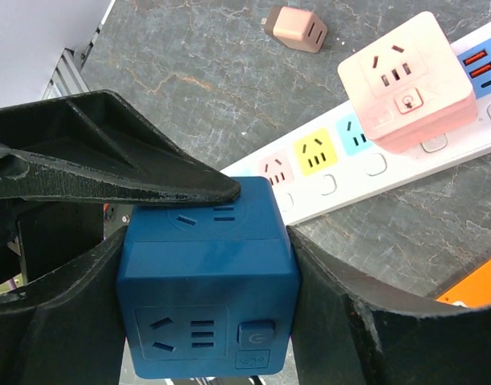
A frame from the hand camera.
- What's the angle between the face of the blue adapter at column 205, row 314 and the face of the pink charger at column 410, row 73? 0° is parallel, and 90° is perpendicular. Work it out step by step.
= Normal (right, down, forward): x=0.12, y=0.53, z=-0.84
Other normal: x=-0.56, y=-0.07, z=-0.82
Result: 54 degrees
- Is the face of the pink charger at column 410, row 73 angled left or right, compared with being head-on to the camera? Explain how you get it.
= Normal (right, down, forward): x=-0.56, y=-0.07, z=-0.82
Result: Left
